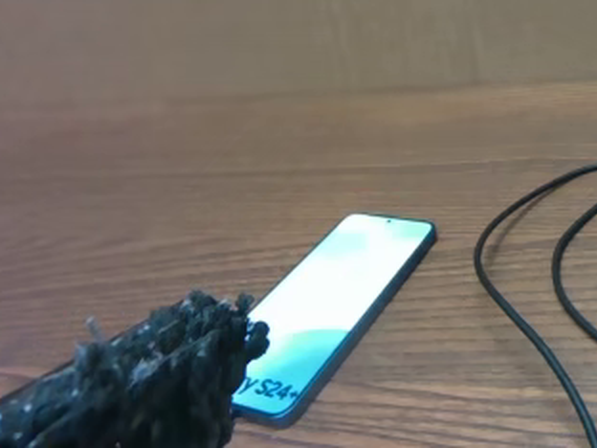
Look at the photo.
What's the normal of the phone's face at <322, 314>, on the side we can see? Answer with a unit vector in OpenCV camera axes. [-0.30, -0.81, -0.50]
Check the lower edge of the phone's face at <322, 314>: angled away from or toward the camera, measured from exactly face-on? Toward.
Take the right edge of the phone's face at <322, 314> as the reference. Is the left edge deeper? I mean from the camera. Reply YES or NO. YES
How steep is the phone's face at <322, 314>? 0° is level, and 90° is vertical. 1°.
